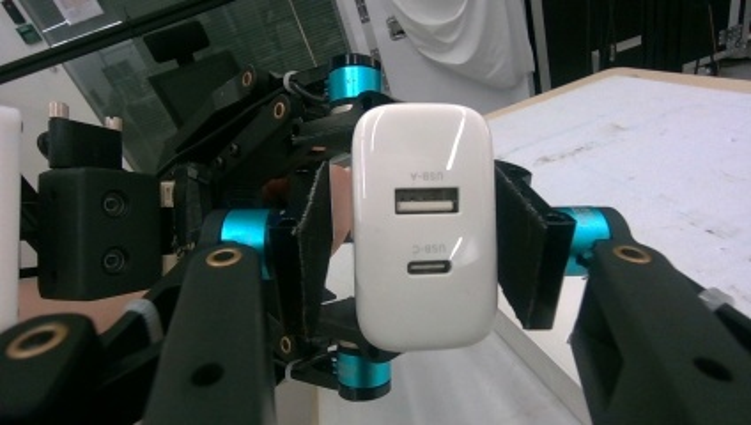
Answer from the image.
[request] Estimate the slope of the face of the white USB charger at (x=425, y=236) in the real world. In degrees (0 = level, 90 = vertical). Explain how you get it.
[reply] Normal (right, down, forward): (0.01, -0.02, -1.00)
Up: (-0.31, -0.84, -0.46)
Result: 62 degrees
